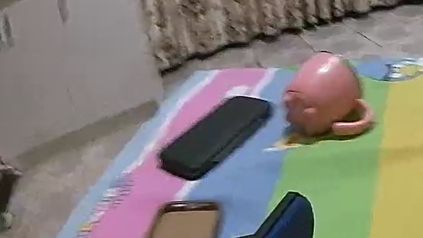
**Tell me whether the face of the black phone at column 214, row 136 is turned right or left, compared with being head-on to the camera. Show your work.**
Normal (right, down, forward): x=-0.25, y=-0.86, z=-0.45
Result: left

